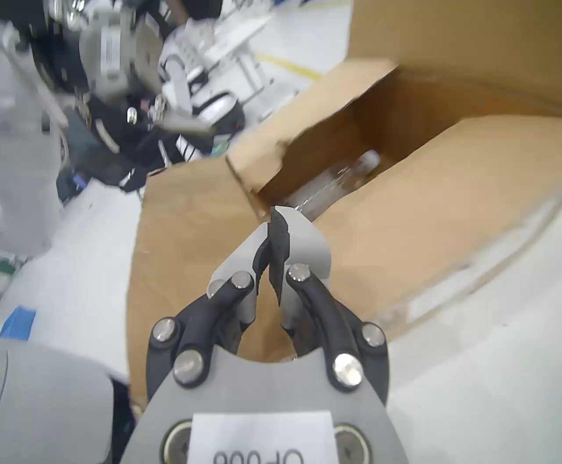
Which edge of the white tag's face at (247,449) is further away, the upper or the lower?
the upper edge
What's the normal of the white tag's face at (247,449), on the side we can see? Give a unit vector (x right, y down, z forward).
x=0.07, y=-0.82, z=-0.57
